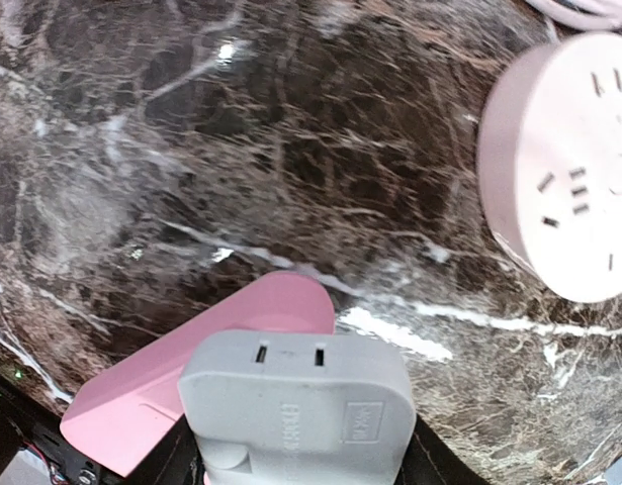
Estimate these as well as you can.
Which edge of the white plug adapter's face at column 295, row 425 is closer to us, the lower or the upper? the upper edge
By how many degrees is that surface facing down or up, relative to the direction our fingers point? up by 5°
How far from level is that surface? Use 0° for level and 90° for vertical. 2°
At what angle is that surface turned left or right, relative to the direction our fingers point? left by 7°
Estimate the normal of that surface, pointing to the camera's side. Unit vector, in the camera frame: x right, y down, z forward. [-0.07, 0.32, -0.94]
